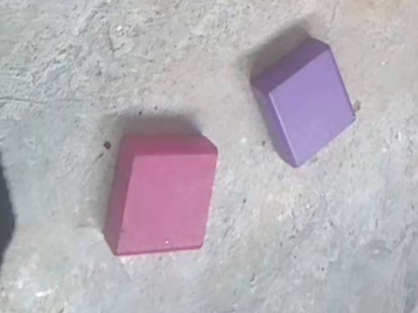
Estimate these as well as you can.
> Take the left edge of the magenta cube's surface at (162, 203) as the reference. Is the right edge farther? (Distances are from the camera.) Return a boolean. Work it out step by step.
Normal (right, down, forward): [0.32, 0.34, -0.88]
Result: true
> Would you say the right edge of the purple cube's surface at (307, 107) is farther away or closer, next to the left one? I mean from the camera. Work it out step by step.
Normal (right, down, forward): [0.39, 0.29, -0.88]
Result: farther away
